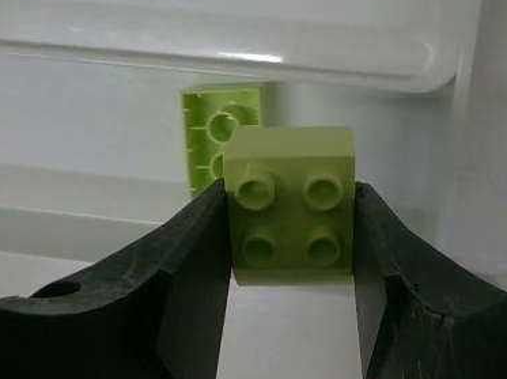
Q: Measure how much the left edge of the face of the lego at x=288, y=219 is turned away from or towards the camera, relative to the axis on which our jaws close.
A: Towards the camera by 1 degree.
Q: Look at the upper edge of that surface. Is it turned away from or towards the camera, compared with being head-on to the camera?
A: Towards the camera.
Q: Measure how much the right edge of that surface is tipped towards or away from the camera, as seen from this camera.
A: Towards the camera by 2 degrees.
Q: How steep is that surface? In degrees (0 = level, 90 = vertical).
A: 7 degrees.
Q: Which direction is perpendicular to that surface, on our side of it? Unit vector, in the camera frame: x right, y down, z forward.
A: x=-0.09, y=0.40, z=-0.91
